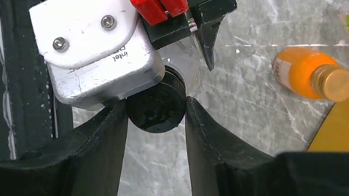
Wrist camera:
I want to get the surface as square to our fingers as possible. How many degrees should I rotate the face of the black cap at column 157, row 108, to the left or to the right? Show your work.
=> Normal (right, down, forward): (0.01, 0.44, -0.90)
Fingers: (-0.01, -0.83, 0.56)
Result: turn it 1 degree right
